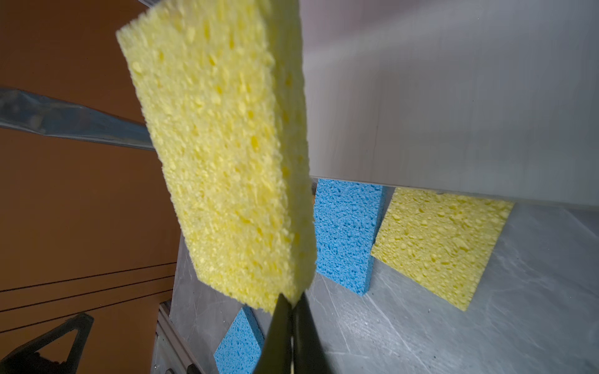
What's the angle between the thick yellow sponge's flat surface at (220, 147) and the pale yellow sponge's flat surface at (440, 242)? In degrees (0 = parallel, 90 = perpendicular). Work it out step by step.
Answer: Normal (right, down, forward): x=-0.50, y=0.38, z=-0.77
Other normal: x=-0.64, y=-0.10, z=-0.76
Result: 29°.
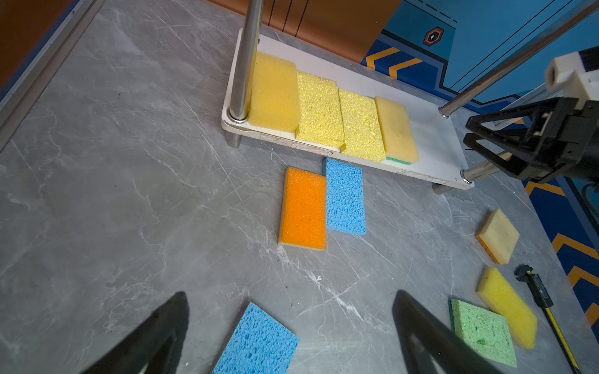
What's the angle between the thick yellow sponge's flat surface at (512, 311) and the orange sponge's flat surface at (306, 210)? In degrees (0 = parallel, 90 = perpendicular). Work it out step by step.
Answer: Normal (right, down, forward): x=0.31, y=-0.33, z=-0.89
Other normal: x=0.37, y=-0.38, z=-0.84
Result: 6°.
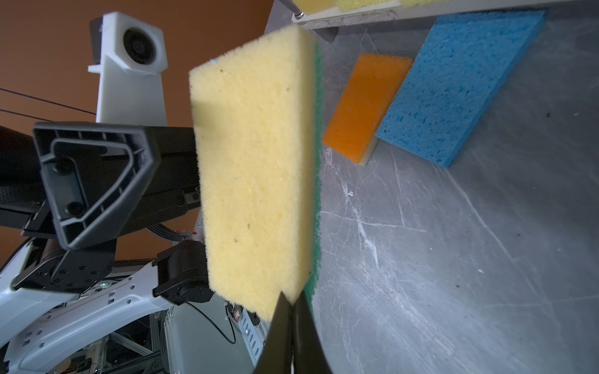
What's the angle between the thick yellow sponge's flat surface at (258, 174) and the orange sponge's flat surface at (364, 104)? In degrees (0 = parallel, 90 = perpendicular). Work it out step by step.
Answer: Normal (right, down, forward): x=-0.55, y=0.14, z=-0.82
Other normal: x=-0.71, y=-0.11, z=-0.70
Result: 19°.
